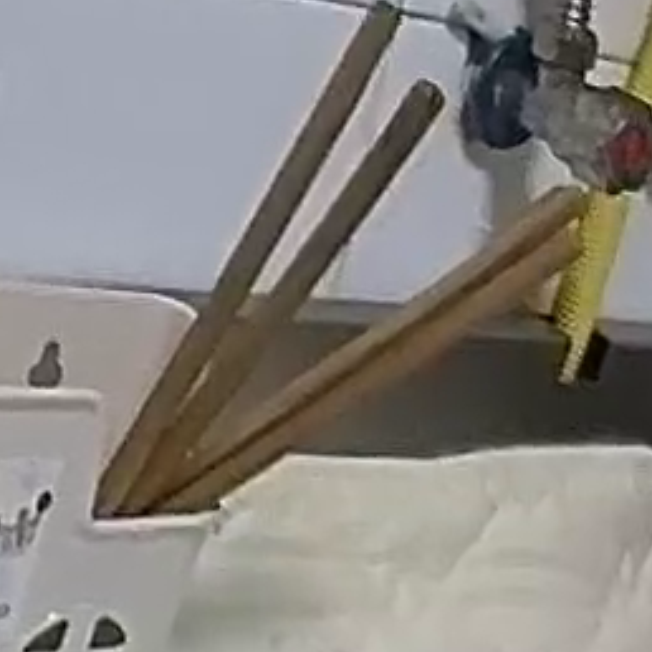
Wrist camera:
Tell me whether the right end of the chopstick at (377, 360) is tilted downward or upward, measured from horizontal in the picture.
upward
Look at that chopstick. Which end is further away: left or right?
the left end
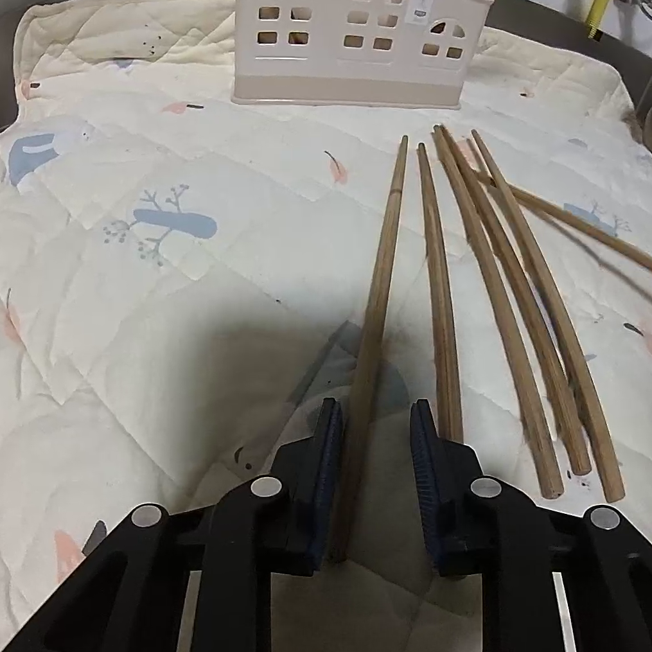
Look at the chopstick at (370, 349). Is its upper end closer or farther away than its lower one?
farther away
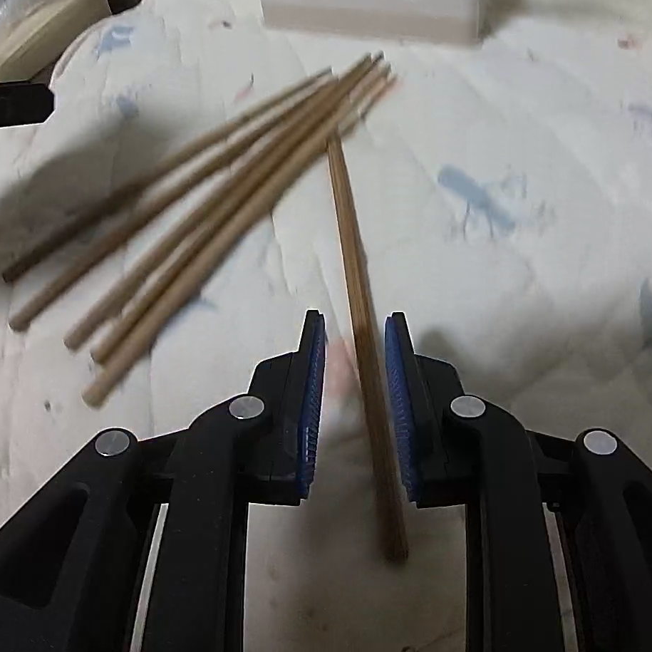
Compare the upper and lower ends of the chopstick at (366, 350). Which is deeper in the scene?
the upper end
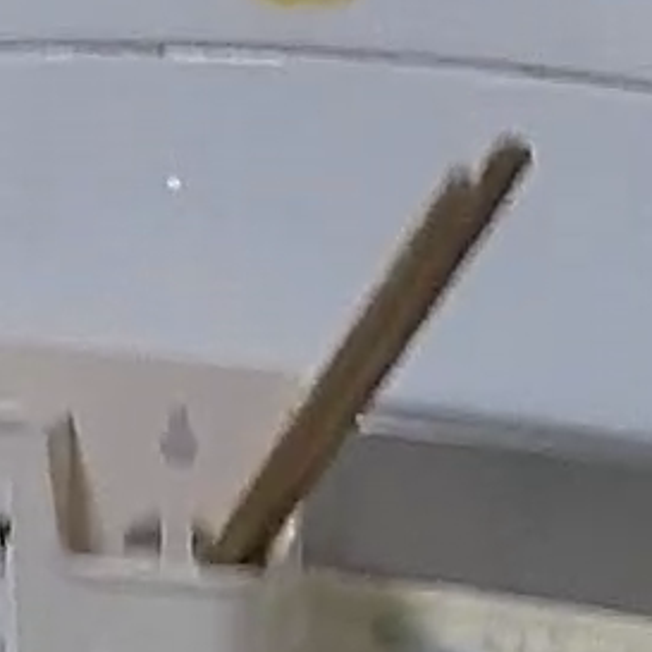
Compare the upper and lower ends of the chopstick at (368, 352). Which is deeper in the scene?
the lower end
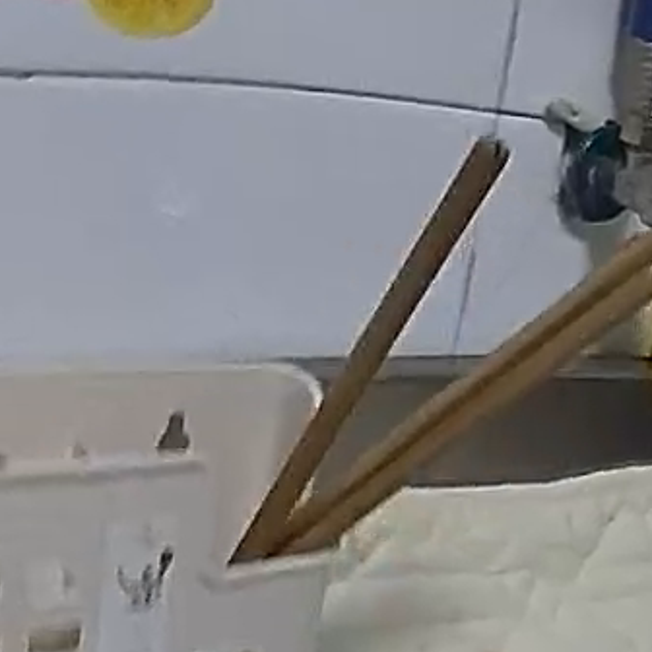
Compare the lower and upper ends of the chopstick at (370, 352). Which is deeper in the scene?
the lower end
